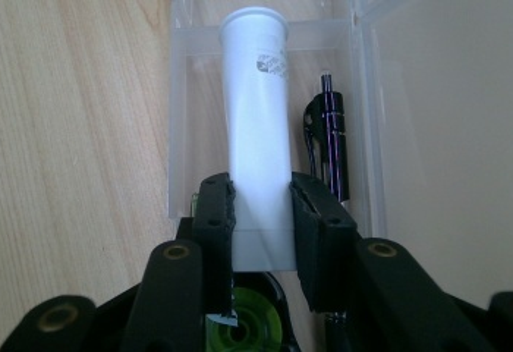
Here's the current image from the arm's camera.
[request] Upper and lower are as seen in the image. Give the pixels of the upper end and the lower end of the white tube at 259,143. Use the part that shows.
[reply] 251,7 and 265,269
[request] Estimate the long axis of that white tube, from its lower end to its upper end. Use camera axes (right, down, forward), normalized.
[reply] [-0.05, -1.00, 0.06]
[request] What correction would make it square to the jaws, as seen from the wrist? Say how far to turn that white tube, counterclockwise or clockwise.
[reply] turn it 3 degrees clockwise
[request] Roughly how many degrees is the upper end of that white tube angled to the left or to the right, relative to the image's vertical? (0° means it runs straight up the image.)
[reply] 3 degrees to the left
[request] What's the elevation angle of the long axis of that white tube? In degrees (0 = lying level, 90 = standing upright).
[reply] 4 degrees
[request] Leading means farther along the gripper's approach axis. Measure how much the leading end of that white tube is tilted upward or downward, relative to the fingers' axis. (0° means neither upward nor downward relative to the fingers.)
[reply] 69 degrees upward
